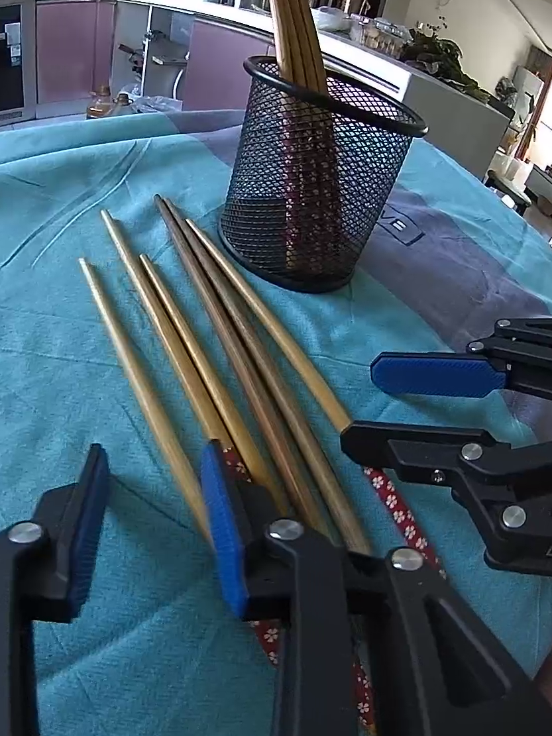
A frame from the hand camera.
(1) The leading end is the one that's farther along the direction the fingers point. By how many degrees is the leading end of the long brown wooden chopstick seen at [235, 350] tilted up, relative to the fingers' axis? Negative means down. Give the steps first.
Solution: Ends: upper [155, 196]; lower [307, 508]
Axis, lower to upper (right, down, forward): [-0.42, -0.79, 0.44]
Fingers: [-0.29, -0.30, 0.91]
Result: 37
